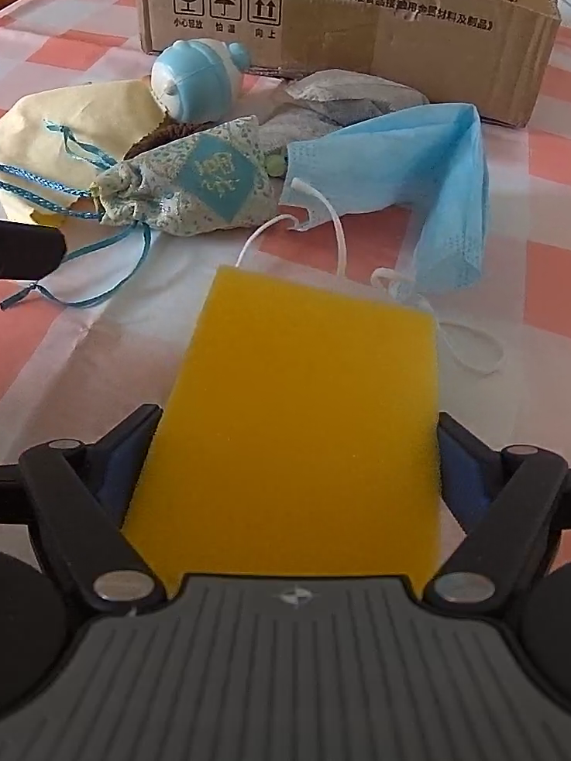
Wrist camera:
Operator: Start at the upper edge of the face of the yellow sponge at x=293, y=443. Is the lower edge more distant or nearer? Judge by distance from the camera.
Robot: Nearer.
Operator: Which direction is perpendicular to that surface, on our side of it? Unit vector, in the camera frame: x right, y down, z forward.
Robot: (0.10, -0.61, -0.79)
